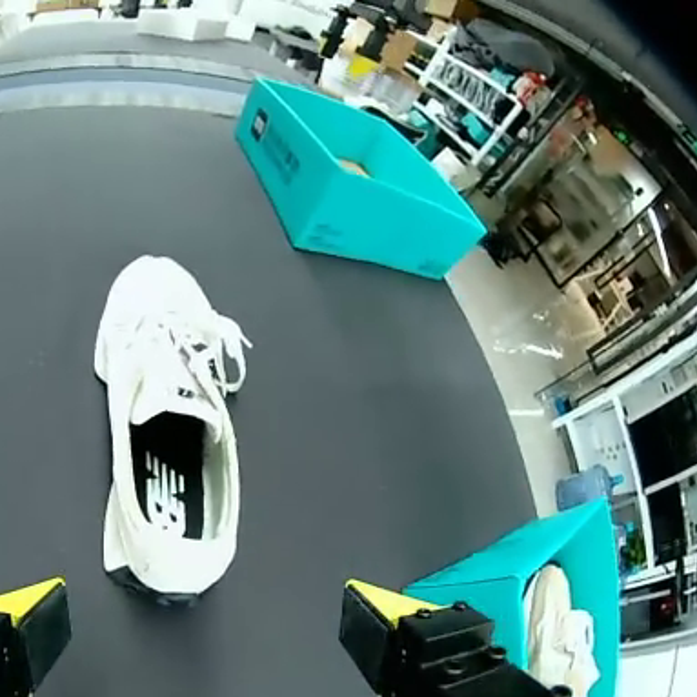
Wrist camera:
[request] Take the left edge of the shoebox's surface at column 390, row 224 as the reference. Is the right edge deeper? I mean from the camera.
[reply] Yes.
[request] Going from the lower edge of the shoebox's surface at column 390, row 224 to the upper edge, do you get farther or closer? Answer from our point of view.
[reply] Closer.
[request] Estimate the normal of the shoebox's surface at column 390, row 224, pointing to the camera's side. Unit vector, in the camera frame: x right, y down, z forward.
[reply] x=0.30, y=0.85, z=-0.44
